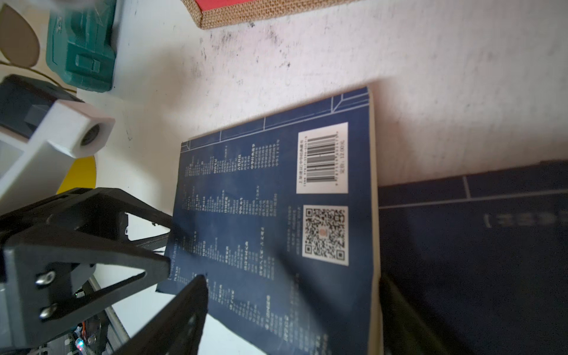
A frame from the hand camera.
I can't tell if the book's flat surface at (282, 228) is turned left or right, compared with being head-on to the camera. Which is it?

Left

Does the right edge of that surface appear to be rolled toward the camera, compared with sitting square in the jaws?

Yes

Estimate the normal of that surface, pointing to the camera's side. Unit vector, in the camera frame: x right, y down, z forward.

(-0.60, -0.07, -0.80)

